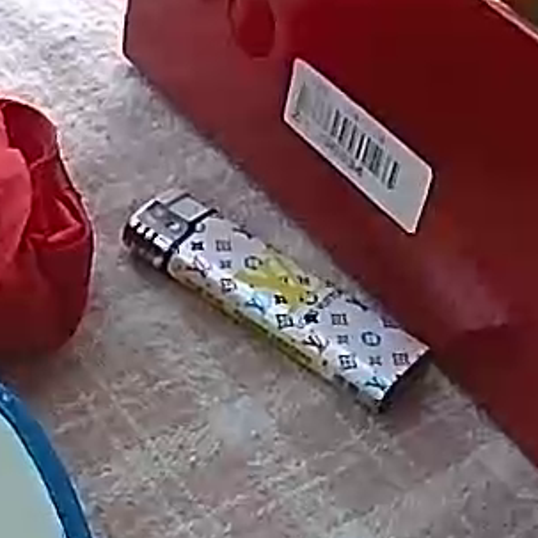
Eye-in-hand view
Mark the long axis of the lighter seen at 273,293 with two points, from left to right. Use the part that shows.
135,206 and 409,382
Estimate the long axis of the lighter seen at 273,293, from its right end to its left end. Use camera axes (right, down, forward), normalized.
(-0.78, -0.50, 0.38)
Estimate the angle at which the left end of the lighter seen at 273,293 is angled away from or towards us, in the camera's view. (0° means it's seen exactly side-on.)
Away by 22 degrees
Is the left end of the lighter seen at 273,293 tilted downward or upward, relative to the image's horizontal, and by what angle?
Up by 33 degrees
